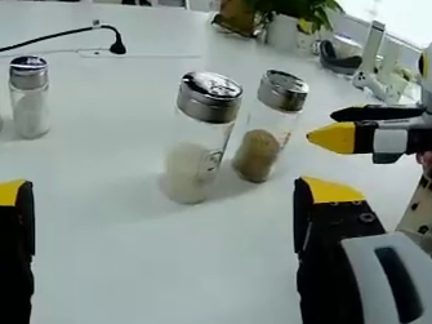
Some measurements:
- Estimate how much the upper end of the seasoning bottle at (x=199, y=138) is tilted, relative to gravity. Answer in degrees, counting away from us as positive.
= 2
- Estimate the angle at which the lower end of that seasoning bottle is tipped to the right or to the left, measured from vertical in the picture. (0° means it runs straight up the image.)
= Left by 15 deg.
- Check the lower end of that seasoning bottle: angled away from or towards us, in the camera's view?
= Away.
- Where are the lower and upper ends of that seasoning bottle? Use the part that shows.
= (x=181, y=202) and (x=215, y=73)
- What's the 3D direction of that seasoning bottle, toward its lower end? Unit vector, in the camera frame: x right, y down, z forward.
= [-0.24, 0.77, 0.59]
